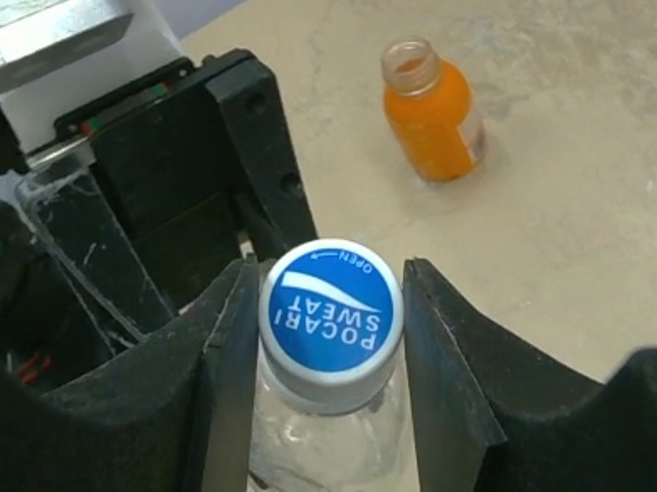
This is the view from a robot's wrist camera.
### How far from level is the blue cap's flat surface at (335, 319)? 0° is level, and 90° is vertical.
26 degrees

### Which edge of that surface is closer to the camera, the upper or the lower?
the lower edge

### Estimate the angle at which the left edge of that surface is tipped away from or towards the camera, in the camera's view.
2 degrees towards the camera

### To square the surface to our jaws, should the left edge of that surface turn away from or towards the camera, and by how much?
turn it 1 degree away from the camera

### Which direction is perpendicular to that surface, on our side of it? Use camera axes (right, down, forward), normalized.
x=0.02, y=-0.26, z=-0.97

